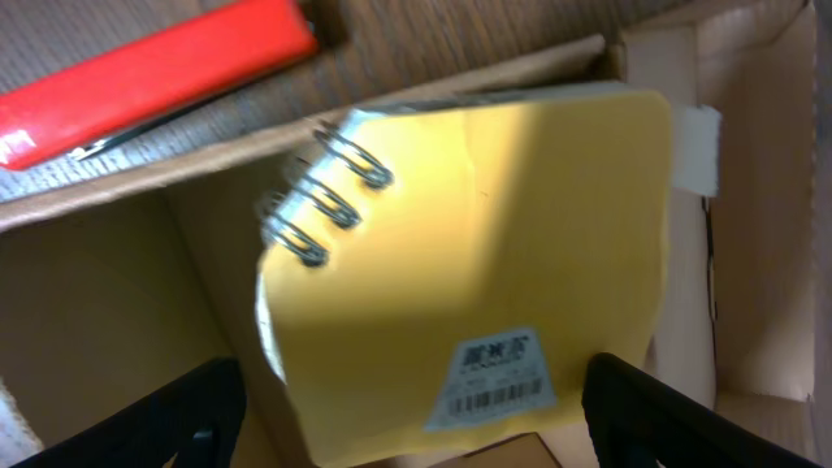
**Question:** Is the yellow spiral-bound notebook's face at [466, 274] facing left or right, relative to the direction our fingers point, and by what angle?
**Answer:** 10 degrees right.

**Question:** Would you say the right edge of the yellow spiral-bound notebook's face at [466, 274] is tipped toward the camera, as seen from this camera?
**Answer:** No.

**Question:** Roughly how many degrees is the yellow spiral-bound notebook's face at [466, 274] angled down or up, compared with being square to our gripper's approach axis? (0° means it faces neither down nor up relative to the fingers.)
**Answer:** 7 degrees up.

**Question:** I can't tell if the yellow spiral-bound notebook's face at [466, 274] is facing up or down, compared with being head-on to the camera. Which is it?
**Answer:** Down.

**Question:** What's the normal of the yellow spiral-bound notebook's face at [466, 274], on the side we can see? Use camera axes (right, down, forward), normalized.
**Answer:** (0.18, 0.30, -0.94)

